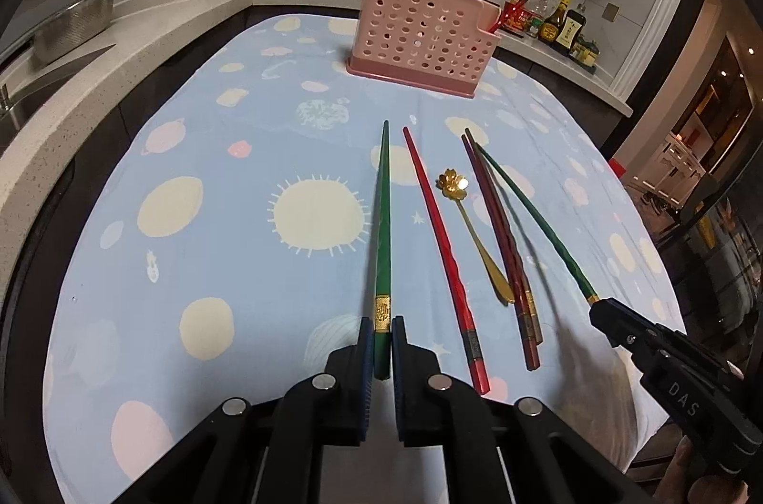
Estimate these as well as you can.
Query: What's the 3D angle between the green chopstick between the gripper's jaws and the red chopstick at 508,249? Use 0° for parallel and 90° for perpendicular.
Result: 10°
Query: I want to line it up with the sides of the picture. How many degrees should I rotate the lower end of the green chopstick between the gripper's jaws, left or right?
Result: 0°
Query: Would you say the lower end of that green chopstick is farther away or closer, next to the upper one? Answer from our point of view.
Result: Closer
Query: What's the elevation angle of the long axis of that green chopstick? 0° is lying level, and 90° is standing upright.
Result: 10°
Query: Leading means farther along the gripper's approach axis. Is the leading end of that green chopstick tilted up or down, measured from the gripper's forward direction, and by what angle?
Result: Up by 30°
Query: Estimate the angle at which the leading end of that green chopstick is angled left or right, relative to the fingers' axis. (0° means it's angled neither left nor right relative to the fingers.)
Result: Right by 1°
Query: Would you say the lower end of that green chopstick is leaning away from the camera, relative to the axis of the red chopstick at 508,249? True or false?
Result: False
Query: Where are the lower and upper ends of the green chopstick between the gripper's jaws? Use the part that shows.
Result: 382,379 and 384,120
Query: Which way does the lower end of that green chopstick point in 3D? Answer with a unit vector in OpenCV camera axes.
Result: x=-0.01, y=0.72, z=-0.69
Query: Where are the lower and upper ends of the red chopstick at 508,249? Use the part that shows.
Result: 535,369 and 466,133
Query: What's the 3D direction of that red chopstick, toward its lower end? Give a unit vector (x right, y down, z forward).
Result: x=0.02, y=0.83, z=-0.55
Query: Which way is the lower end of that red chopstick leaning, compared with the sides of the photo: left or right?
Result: Right
